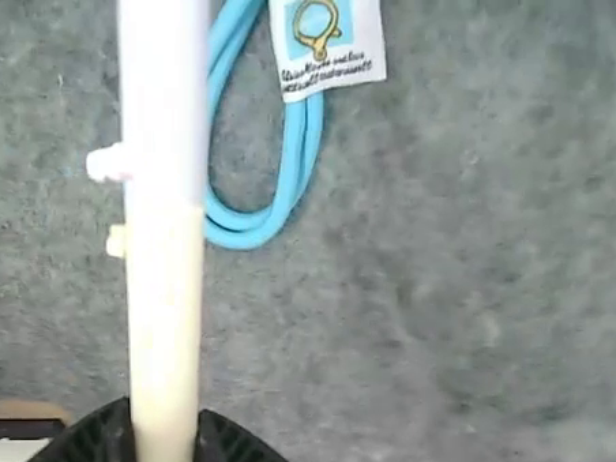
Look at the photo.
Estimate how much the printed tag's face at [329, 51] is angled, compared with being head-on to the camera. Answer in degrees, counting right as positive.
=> 13
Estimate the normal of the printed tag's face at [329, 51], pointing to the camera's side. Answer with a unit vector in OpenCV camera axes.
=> (0.21, 0.30, -0.93)
